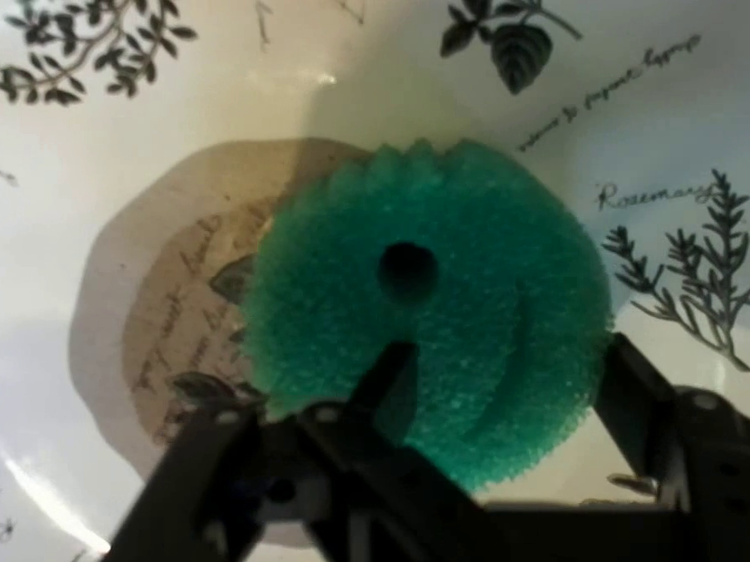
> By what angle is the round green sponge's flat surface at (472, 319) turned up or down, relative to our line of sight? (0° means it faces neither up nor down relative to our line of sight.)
10 deg down
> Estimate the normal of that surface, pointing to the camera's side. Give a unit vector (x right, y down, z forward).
(-0.05, 0.12, -0.99)
